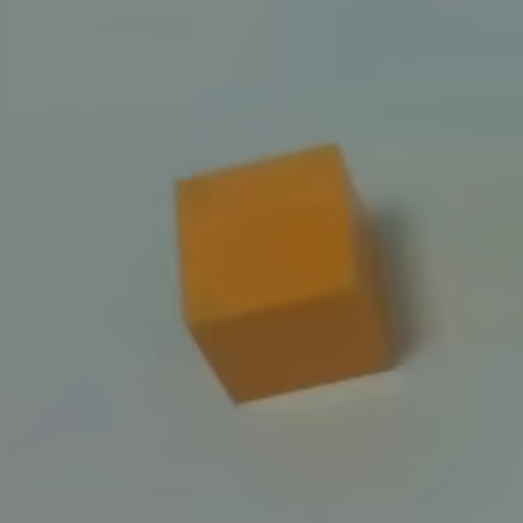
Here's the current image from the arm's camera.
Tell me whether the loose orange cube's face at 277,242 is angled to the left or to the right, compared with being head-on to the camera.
Left
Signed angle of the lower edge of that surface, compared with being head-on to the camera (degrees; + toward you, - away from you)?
34
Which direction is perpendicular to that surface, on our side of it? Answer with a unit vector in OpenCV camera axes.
[-0.25, -0.53, -0.81]
